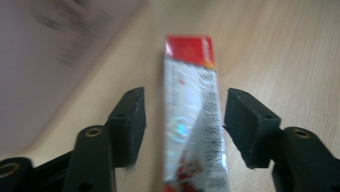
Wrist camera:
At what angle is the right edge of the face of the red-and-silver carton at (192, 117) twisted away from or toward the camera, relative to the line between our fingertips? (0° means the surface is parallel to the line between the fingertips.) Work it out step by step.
Normal (right, down, forward): x=0.01, y=-0.42, z=-0.91
Line between the fingertips: x=1.00, y=0.00, z=0.00
Result: Away from the camera by 1 degree
